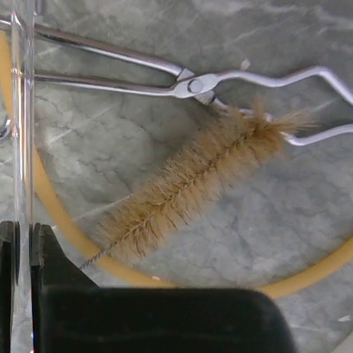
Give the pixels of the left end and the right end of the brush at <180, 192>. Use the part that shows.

<85, 271> and <289, 101>

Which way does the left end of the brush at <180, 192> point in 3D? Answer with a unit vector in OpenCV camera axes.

(-0.75, 0.67, -0.03)

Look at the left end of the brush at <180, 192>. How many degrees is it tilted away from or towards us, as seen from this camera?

0°

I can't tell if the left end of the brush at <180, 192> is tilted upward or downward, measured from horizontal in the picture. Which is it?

down

